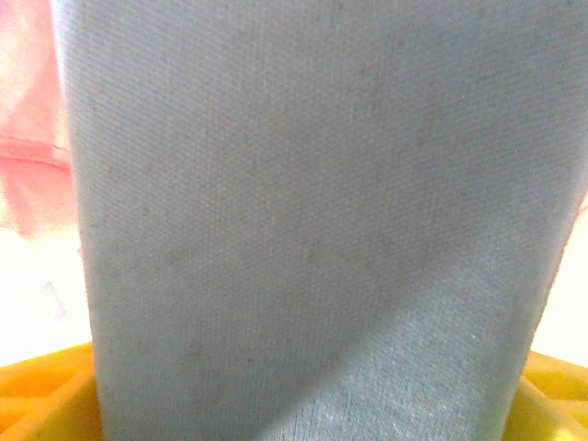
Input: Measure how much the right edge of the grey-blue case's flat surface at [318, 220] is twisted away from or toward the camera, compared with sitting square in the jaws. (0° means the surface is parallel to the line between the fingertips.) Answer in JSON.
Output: {"direction": "toward", "degrees": 4}
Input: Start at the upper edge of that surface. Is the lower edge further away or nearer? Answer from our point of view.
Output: further away
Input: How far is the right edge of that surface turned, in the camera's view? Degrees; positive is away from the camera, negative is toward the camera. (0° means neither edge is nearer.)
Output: 0
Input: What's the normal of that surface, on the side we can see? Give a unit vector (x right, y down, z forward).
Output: (-0.07, 0.23, -0.97)
